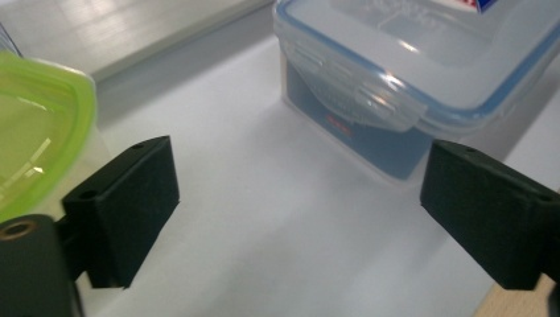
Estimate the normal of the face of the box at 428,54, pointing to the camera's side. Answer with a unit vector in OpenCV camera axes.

(-0.02, -0.53, -0.85)

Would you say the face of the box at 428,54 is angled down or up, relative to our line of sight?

up

